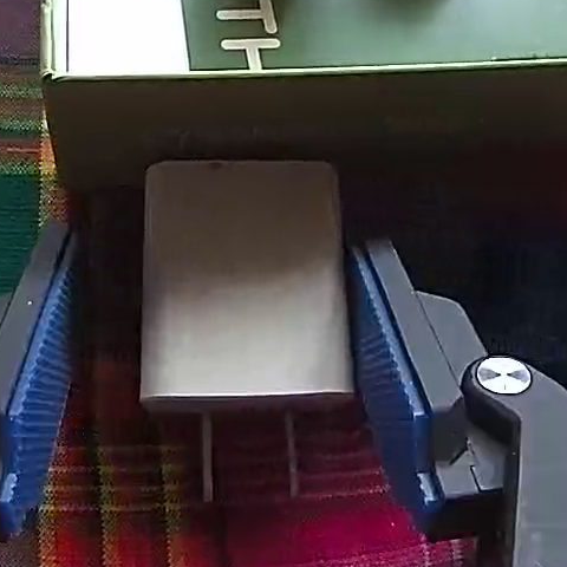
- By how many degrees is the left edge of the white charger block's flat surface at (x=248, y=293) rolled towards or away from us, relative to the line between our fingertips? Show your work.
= Normal (right, down, forward): [0.15, -0.35, -0.93]
Line between the fingertips: [0.99, -0.01, 0.12]
Result: 3 deg towards
